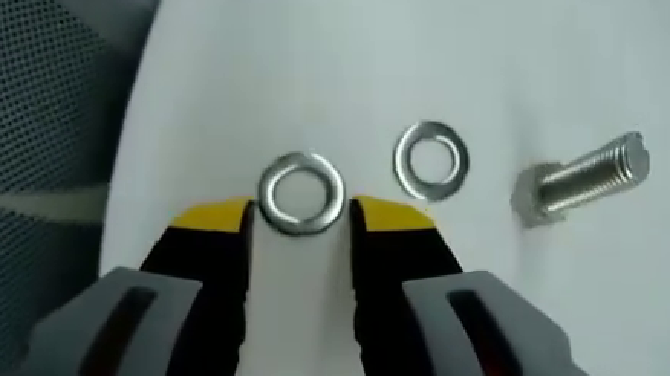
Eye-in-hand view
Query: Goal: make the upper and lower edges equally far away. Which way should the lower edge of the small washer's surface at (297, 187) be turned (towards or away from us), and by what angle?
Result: Turn it away from us by 7°.
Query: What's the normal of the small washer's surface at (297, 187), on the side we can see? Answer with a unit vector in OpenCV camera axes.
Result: (0.08, -0.12, -0.99)
